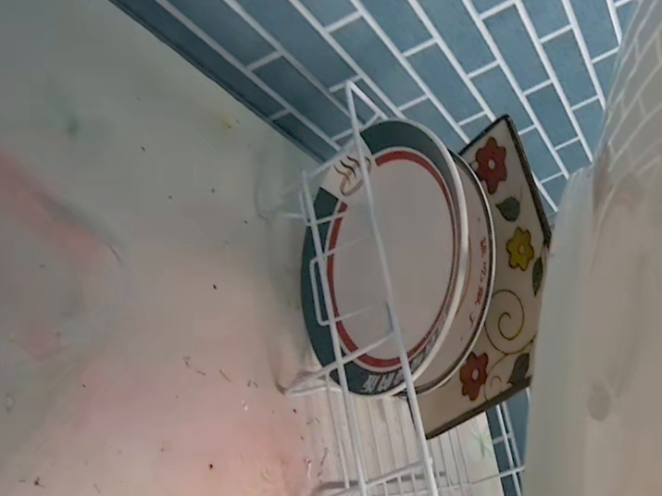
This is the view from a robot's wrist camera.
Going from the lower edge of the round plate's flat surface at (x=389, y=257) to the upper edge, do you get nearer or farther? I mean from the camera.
Farther.

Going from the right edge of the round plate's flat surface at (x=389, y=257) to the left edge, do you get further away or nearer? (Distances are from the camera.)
Further away.

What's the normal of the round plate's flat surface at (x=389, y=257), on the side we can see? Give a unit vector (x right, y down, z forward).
x=-0.81, y=-0.14, z=-0.56

